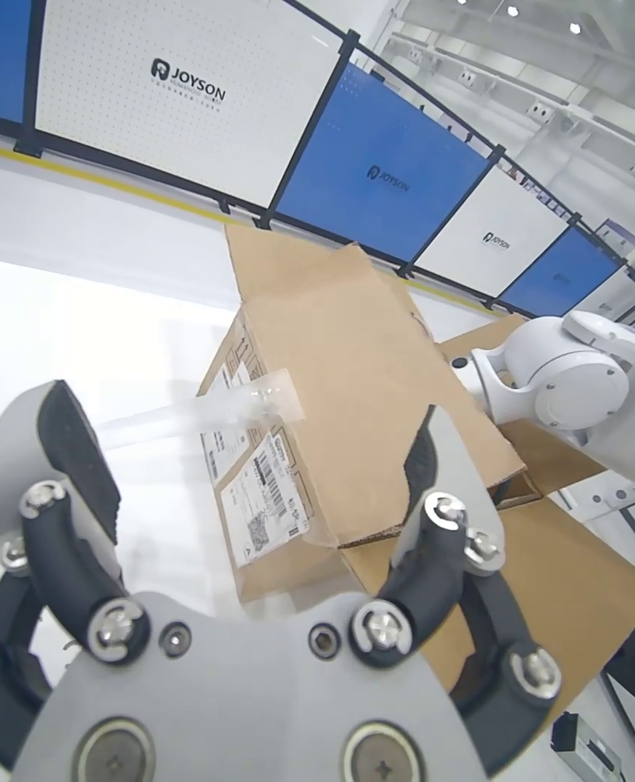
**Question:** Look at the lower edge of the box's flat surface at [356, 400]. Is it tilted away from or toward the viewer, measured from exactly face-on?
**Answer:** toward the viewer

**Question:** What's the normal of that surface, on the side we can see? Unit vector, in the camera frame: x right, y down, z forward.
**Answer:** (-0.11, -0.49, -0.86)

